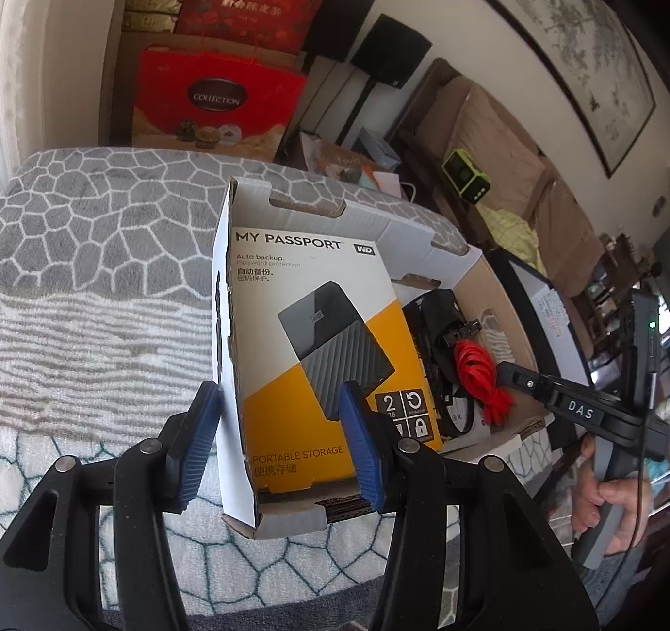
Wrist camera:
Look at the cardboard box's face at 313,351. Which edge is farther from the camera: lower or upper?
the upper edge
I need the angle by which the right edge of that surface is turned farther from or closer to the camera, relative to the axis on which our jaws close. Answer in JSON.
{"direction": "farther", "degrees": 13}
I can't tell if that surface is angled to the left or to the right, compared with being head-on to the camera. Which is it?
right
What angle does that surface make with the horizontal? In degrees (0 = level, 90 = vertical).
5 degrees
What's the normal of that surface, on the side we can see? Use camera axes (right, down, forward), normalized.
[0.38, -0.52, -0.76]
